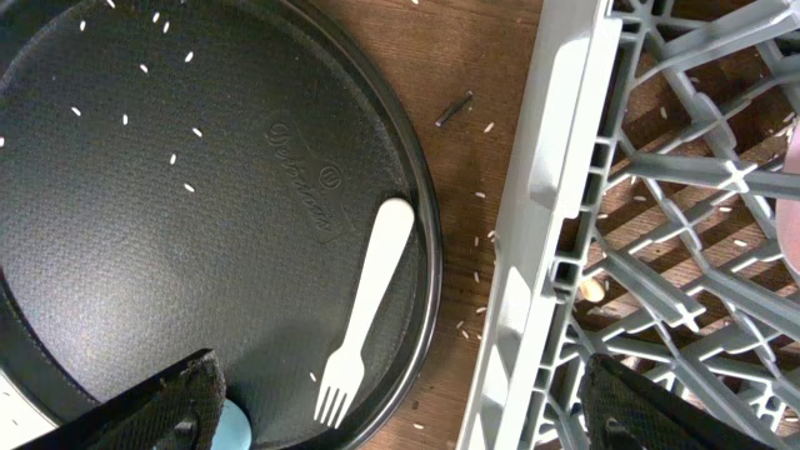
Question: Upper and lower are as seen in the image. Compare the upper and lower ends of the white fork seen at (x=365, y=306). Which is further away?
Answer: Lower

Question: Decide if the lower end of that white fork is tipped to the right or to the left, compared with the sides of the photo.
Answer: Left

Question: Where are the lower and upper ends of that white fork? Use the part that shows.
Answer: (x=326, y=425) and (x=401, y=199)

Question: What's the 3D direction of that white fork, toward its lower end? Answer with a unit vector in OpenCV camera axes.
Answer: x=-0.31, y=0.92, z=0.26

